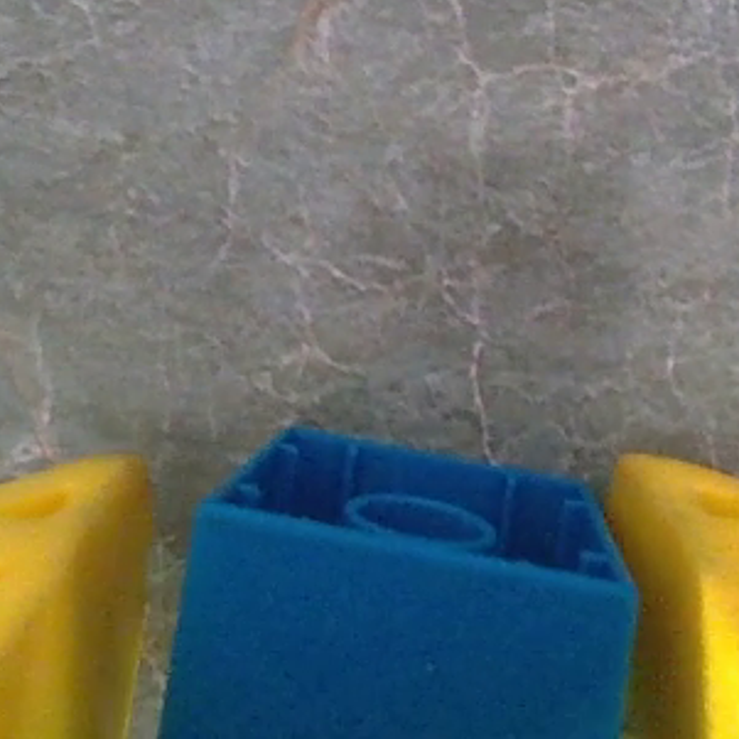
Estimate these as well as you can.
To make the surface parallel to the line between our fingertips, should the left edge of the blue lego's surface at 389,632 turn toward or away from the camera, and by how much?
Turn it 4° toward the camera

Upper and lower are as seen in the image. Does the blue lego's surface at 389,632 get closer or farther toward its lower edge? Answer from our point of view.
Farther

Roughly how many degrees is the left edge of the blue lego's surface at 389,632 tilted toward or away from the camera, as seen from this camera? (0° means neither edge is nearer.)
4° away

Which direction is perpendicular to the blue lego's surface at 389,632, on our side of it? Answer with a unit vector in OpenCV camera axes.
x=-0.08, y=0.11, z=-0.99

